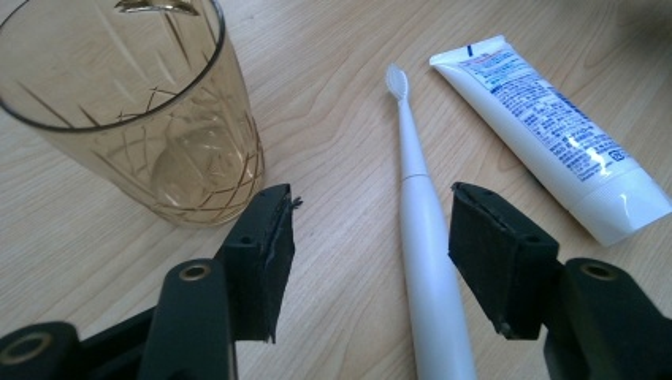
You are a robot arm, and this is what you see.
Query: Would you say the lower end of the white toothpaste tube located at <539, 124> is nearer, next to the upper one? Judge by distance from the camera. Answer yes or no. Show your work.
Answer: Ends: lower <640, 229>; upper <452, 35>
Axis, upper to lower (right, down, forward): (0.34, 0.78, -0.53)
Result: yes
